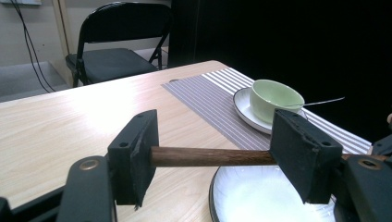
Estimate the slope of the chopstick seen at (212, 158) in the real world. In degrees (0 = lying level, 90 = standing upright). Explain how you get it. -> Ends: left (151, 157); right (276, 159)
Axis, right to left (right, down, forward): x=-0.97, y=-0.08, z=-0.25
Up: x=0.18, y=-0.80, z=-0.58
Result: 2°
